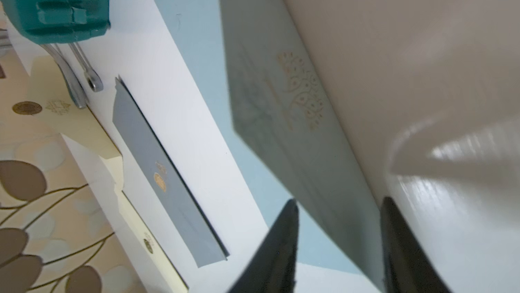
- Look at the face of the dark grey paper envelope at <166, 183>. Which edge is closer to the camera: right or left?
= the right edge
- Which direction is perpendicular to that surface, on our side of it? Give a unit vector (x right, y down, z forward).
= (-0.72, 0.47, -0.52)
